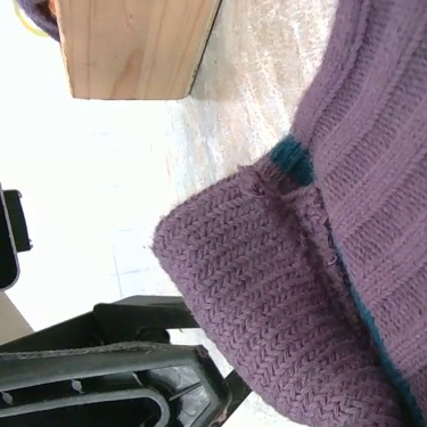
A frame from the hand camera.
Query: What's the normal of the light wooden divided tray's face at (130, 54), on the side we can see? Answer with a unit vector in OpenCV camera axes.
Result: (0.20, 0.96, -0.20)
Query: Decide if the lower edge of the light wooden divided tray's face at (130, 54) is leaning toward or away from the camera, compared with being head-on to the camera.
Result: away
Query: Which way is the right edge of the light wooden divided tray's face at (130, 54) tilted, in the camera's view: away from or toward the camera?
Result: away
